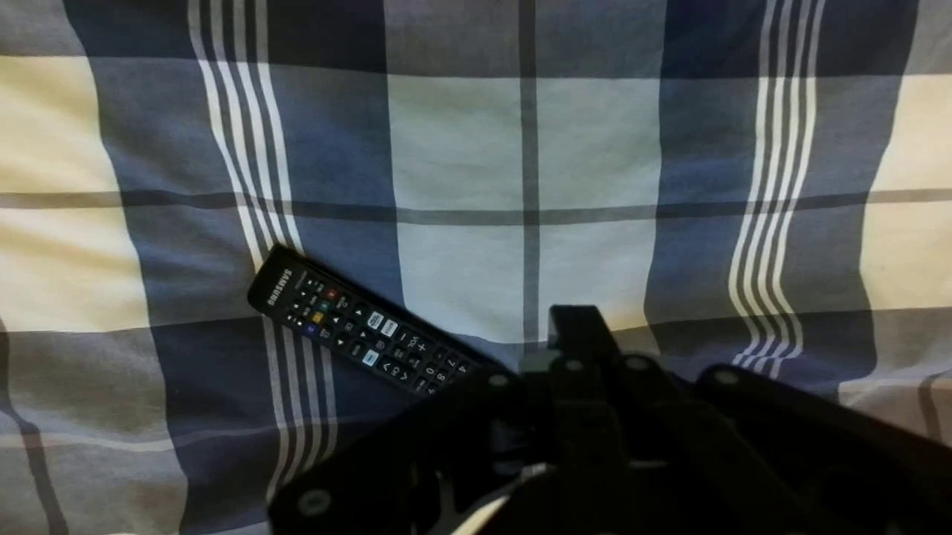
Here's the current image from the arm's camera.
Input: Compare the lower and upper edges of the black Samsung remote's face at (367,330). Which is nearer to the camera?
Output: The upper edge.
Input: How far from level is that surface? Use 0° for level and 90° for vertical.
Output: 5 degrees.
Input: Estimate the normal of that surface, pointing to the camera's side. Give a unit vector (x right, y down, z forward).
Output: (0.04, 0.25, -0.97)
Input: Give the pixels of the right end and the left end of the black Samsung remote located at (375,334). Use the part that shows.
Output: (487,389) and (255,276)
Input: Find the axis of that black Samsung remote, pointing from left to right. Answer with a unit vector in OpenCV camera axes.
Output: (0.87, 0.46, 0.17)
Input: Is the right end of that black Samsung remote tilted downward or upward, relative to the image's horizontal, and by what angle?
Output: 26 degrees downward.
